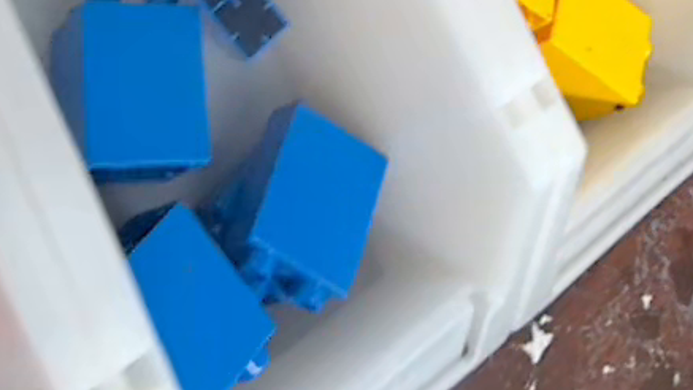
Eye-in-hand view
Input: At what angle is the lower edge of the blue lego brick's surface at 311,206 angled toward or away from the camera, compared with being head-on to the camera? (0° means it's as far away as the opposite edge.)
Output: 7° toward the camera
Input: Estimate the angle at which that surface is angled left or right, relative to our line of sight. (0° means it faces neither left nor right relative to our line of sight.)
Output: 32° right
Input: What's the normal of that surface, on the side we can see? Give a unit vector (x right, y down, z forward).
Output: (0.55, -0.11, -0.83)
